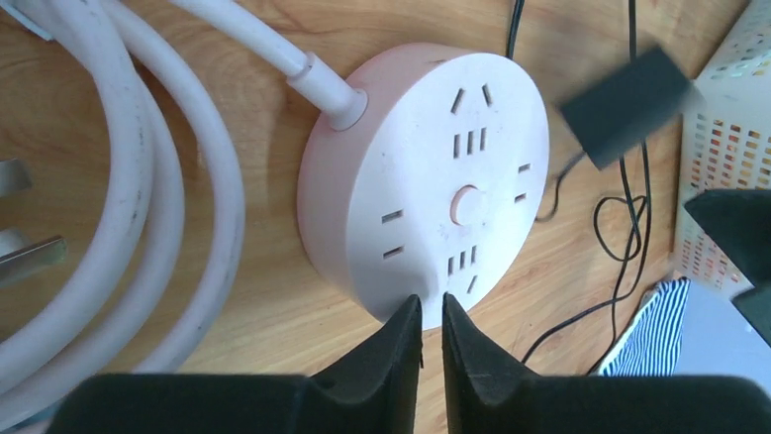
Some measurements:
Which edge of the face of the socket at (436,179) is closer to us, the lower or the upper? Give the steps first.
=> Normal (right, down, forward): (0.61, 0.33, -0.72)
Result: Upper.
